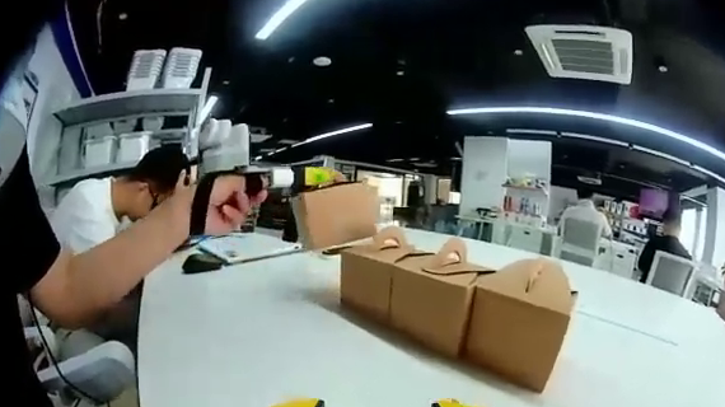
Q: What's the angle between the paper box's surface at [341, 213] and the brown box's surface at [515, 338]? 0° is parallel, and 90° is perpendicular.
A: 69°.
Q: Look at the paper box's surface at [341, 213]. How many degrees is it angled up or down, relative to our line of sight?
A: 0°.
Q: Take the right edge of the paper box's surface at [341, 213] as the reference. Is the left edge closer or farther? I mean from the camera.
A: Closer.
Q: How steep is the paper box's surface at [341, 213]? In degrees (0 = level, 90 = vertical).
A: 86°.
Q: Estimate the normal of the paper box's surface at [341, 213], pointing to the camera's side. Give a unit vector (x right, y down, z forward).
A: [0.37, -0.03, -0.93]
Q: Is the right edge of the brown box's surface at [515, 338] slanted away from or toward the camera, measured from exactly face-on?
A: Toward the camera.
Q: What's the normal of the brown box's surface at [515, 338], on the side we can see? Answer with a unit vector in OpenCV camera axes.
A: [-0.74, 0.00, -0.68]
